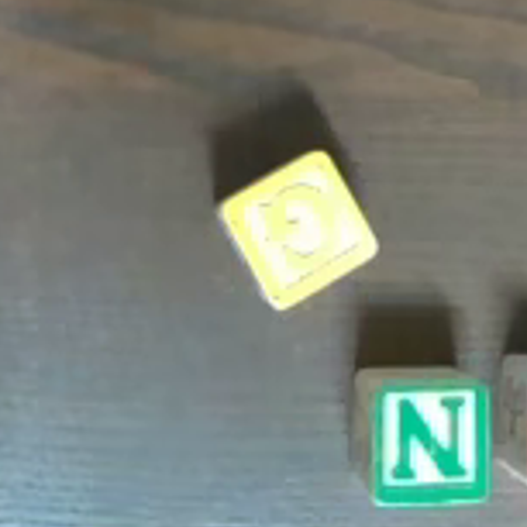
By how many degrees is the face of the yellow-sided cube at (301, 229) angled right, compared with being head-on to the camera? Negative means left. 6
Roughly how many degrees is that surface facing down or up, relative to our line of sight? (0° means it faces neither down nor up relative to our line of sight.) down by 3 degrees
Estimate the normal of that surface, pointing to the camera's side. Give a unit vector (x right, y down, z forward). (0.07, 0.08, -0.99)
